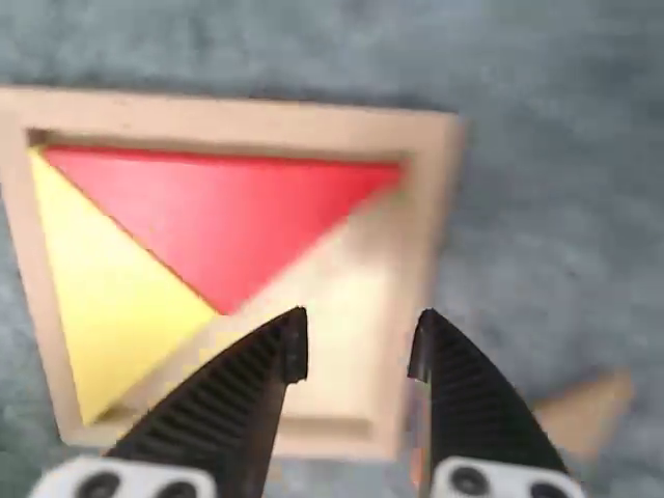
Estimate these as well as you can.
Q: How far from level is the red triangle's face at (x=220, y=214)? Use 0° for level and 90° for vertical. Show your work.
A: Normal (right, down, forward): [-0.05, 0.42, -0.91]
Up: [-0.06, 0.43, -0.90]
Result: 1 degree
